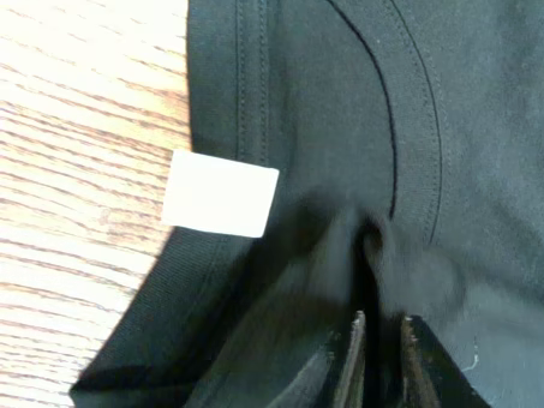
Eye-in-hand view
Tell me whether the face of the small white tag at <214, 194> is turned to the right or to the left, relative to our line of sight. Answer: left
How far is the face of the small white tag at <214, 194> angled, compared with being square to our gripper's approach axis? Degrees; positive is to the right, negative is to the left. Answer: 6
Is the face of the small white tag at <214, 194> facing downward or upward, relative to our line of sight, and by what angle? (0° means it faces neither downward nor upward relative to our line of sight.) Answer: 3 degrees down
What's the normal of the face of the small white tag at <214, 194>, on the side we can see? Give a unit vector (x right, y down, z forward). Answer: [-0.18, 0.08, -0.98]
